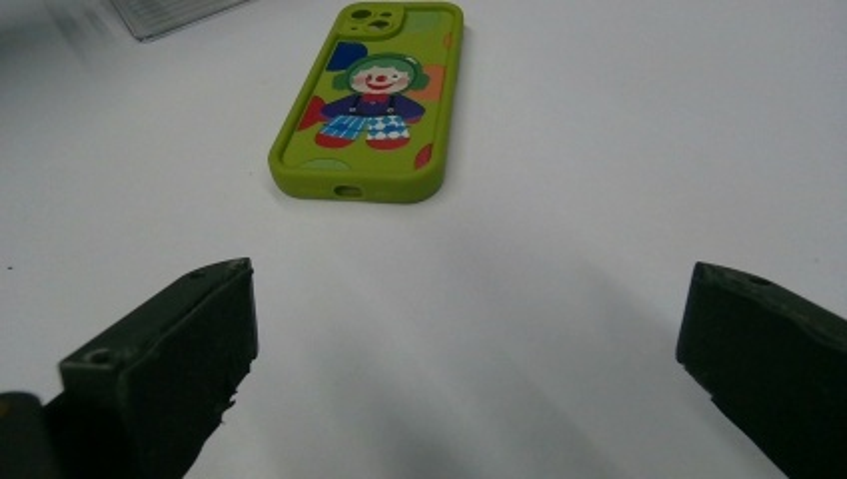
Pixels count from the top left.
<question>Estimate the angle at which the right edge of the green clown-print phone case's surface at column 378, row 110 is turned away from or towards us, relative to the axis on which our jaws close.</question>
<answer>towards by 4 degrees</answer>
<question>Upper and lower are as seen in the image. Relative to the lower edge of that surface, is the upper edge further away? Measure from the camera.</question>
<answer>yes</answer>
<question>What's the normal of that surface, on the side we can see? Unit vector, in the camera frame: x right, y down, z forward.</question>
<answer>x=-0.07, y=-0.60, z=-0.80</answer>
